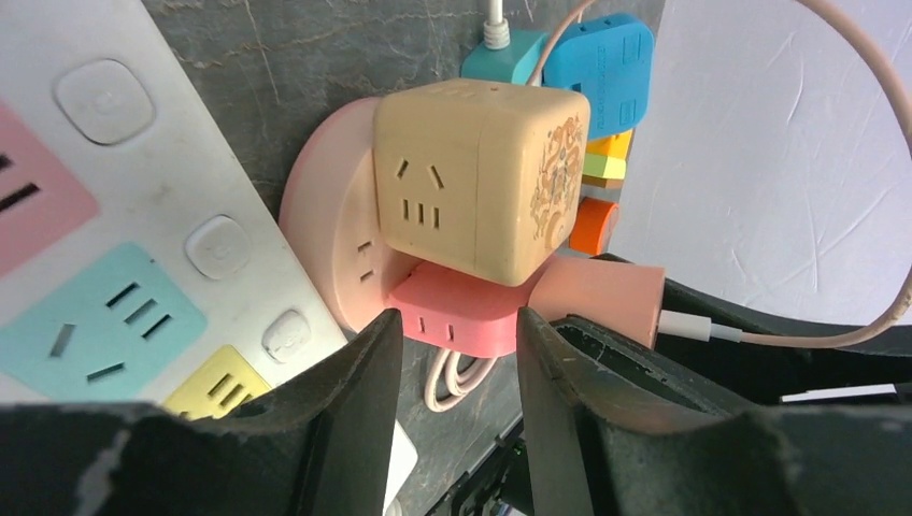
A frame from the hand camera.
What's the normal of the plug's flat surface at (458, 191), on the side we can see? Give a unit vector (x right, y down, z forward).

(-0.55, 0.37, -0.75)

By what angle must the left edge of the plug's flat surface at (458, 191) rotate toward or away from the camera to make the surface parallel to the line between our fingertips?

turn it 33° toward the camera

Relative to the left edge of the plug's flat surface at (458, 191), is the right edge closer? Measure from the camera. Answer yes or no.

yes

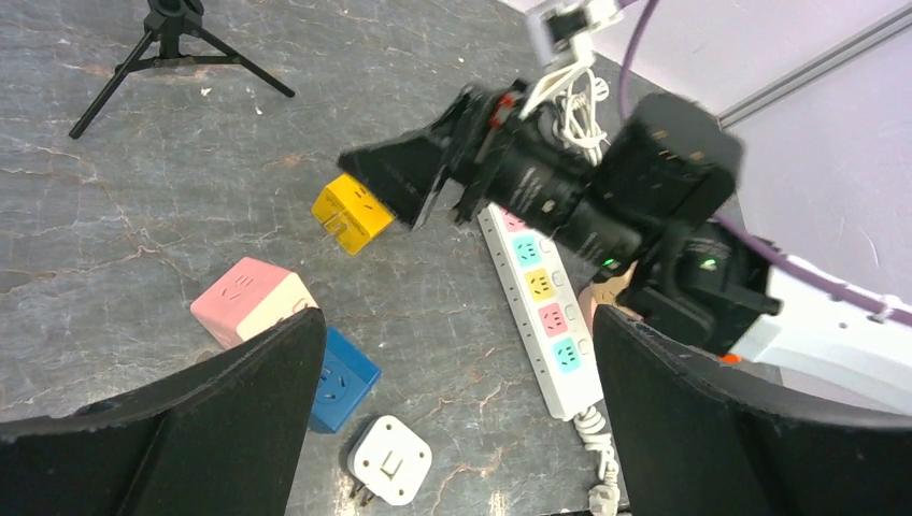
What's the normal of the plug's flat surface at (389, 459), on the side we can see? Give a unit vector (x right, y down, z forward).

(0.53, -0.35, -0.77)

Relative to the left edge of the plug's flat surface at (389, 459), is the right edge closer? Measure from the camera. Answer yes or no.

no

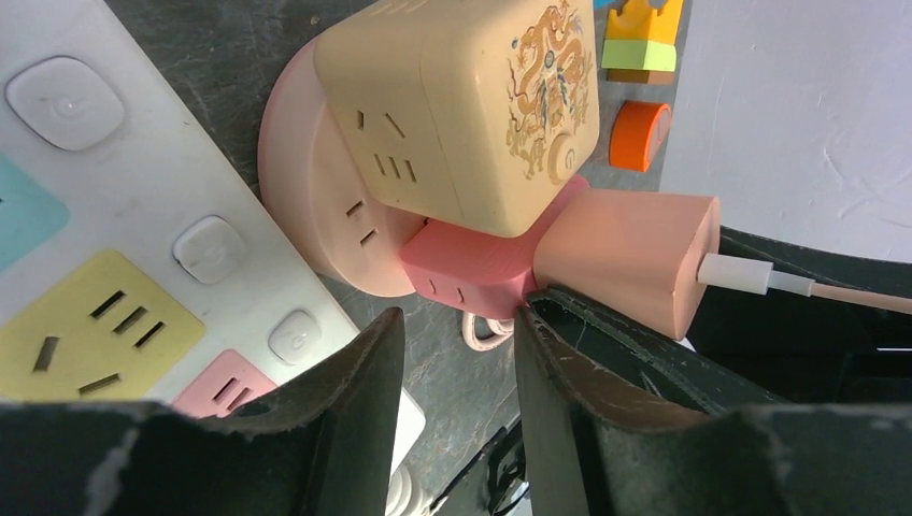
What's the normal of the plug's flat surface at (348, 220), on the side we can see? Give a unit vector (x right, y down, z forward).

(0.76, 0.32, -0.56)

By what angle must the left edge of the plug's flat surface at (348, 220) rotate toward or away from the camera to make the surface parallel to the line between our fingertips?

turn it 50° away from the camera

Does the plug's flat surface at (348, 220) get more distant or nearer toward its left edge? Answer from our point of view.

nearer

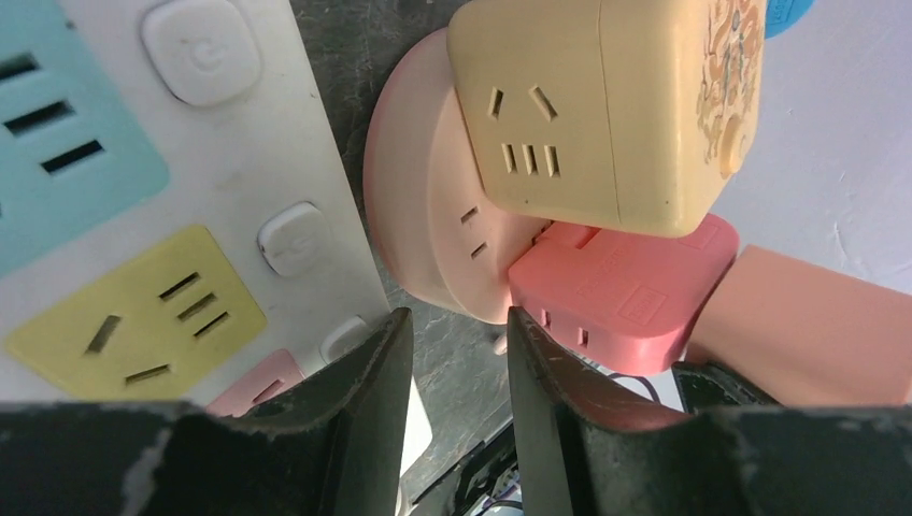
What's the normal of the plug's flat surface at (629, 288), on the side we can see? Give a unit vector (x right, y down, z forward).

(-0.28, -0.69, -0.67)

